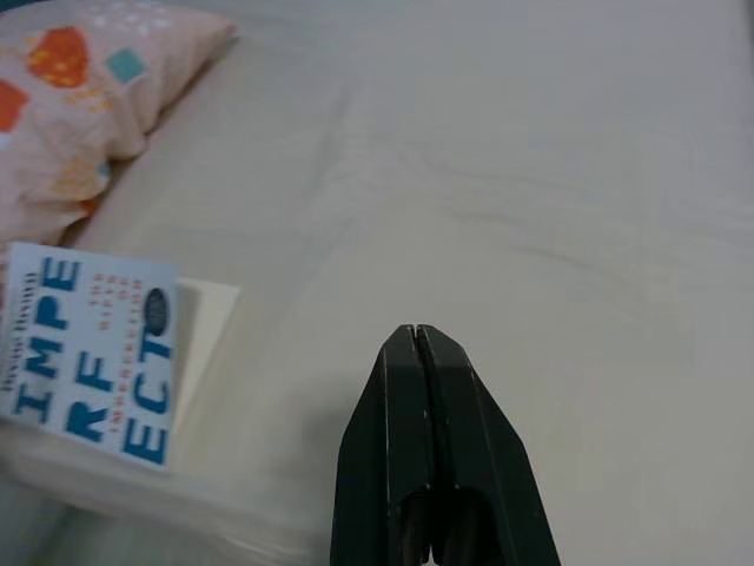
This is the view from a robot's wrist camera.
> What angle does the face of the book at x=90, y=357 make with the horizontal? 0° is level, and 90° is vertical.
29 deg.
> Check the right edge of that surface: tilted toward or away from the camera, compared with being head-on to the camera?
Toward.
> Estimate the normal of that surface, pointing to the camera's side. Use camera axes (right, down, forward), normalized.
x=-0.35, y=-0.09, z=-0.93
